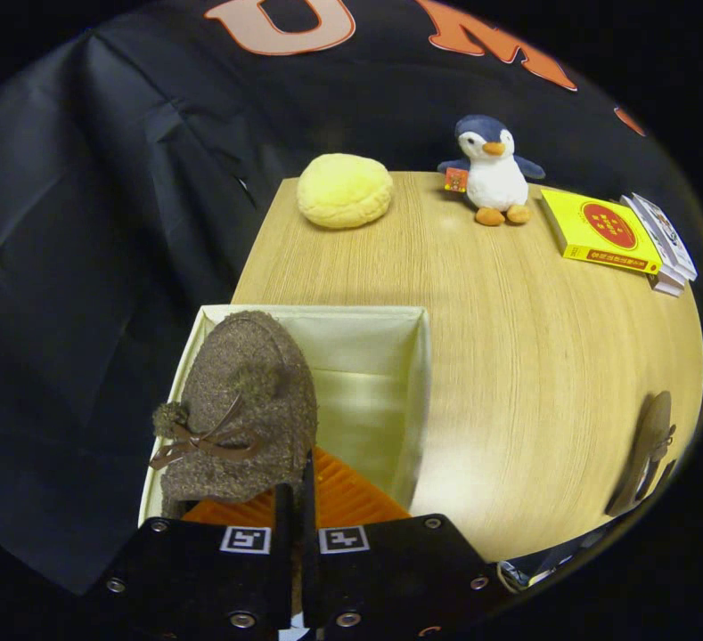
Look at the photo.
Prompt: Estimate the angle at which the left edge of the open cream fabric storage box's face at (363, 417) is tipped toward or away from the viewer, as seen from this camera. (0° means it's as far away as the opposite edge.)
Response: Away from the viewer by 5 degrees

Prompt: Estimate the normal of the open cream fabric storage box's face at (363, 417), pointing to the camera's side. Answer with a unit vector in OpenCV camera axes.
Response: (-0.13, -0.40, -0.91)

